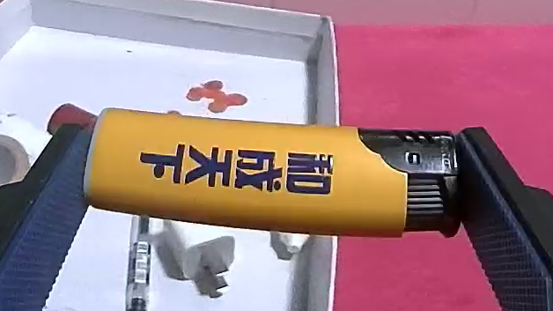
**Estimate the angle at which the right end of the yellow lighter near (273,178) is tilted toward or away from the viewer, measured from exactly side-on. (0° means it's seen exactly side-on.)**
Toward the viewer by 2°

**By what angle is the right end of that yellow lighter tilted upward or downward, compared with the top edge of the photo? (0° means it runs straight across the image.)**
Downward by 6°

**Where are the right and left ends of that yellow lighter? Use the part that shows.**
(459,191) and (88,151)

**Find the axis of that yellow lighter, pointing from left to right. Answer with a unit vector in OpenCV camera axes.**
(0.99, 0.11, -0.03)

